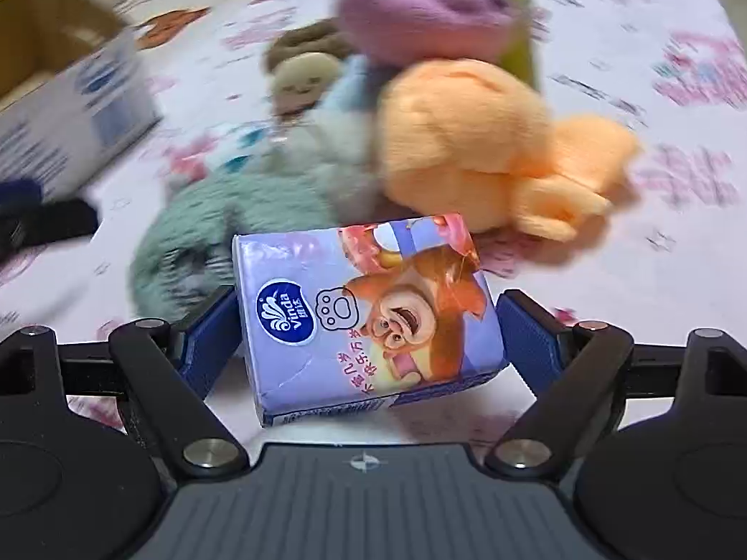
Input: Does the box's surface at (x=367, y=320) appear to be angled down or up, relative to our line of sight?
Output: Up
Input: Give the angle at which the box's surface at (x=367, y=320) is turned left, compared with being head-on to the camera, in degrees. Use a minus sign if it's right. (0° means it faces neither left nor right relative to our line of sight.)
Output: -11
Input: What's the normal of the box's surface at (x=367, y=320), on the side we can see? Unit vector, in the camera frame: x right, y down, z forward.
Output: (0.20, -0.32, -0.92)
